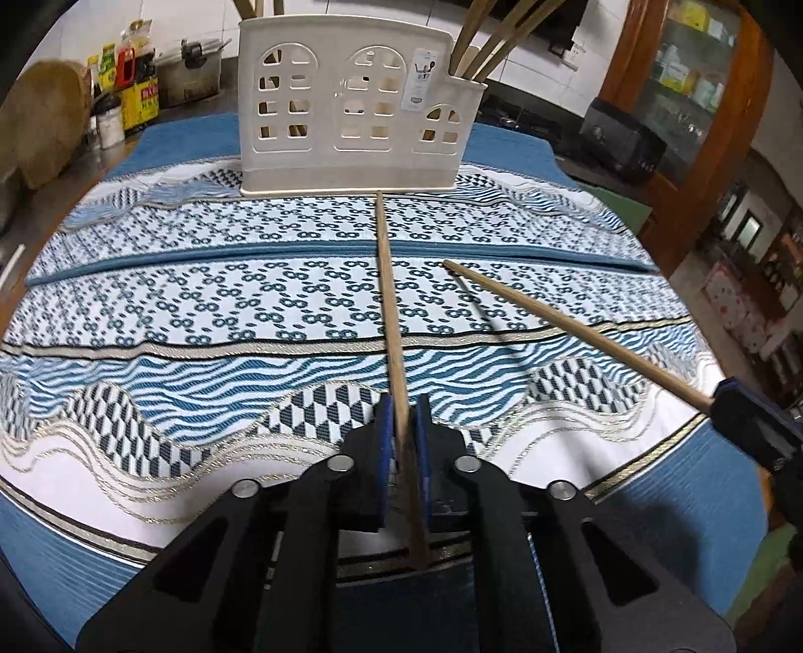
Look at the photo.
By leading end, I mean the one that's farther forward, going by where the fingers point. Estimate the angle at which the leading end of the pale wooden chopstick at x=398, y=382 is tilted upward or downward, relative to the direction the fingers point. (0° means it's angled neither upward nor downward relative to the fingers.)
upward by 39 deg
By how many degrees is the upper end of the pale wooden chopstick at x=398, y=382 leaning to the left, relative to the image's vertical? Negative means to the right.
7
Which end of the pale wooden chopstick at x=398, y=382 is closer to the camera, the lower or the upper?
the lower end
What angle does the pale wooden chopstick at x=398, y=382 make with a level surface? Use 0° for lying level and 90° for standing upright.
1 deg
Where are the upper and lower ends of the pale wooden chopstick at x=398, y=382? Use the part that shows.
x=378, y=192 and x=421, y=569
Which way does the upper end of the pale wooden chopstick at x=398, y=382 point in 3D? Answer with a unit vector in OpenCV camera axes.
(-0.11, -0.81, 0.58)
